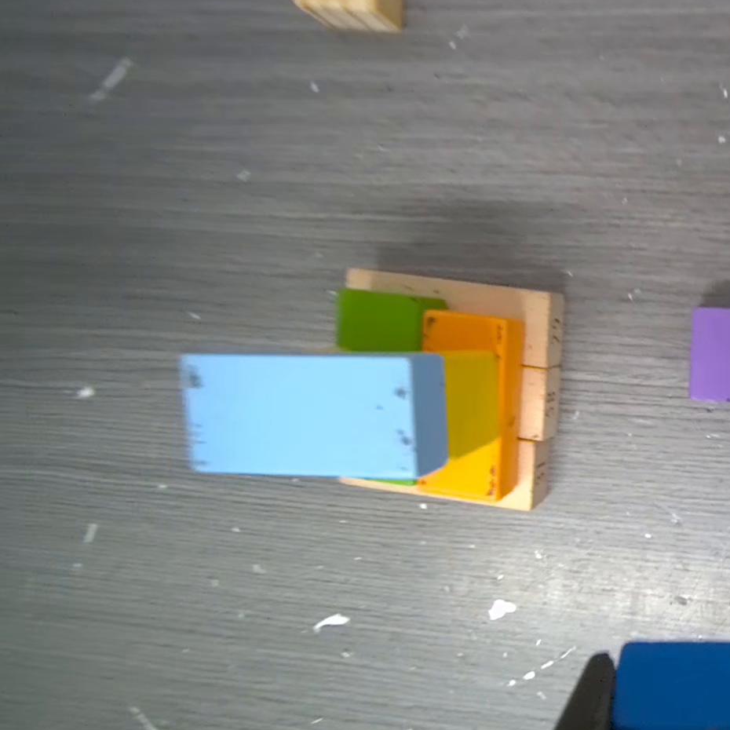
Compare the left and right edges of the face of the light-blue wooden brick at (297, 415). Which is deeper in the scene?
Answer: Left
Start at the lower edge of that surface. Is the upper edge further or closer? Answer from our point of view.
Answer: Closer
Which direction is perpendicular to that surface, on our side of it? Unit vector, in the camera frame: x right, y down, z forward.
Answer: [-0.62, 0.08, -0.78]
